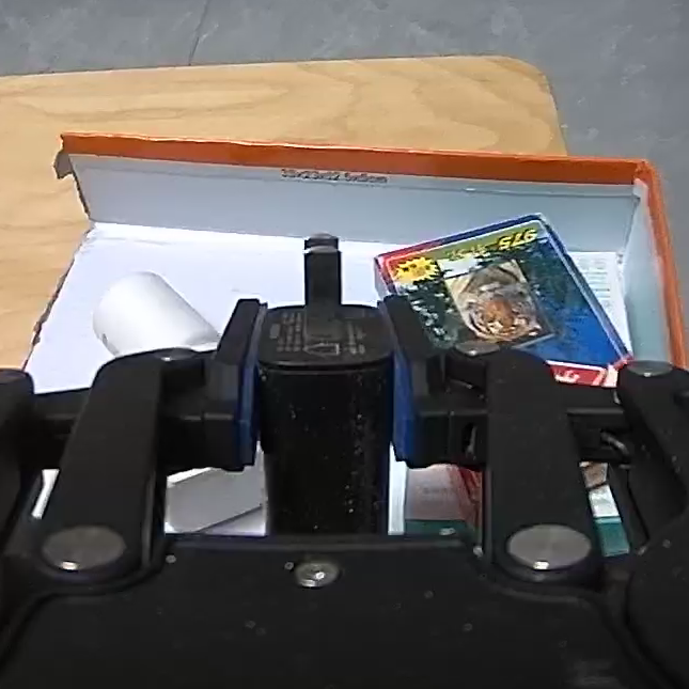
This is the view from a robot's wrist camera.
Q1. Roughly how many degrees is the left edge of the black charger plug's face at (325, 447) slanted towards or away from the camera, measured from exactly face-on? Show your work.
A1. Normal (right, down, forward): x=0.05, y=0.47, z=-0.88
Result: Towards by 2 deg.

